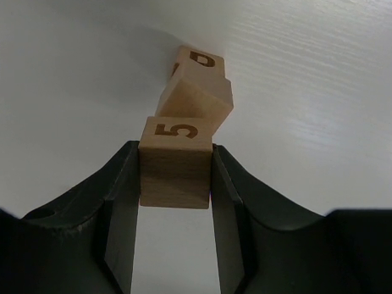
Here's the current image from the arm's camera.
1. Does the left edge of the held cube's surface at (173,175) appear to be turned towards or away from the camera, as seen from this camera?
away from the camera
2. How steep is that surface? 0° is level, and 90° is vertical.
6°
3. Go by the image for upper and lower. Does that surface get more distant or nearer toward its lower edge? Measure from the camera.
more distant
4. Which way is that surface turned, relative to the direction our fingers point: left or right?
left
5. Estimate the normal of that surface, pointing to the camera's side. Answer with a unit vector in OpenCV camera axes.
x=-0.08, y=0.50, z=-0.86
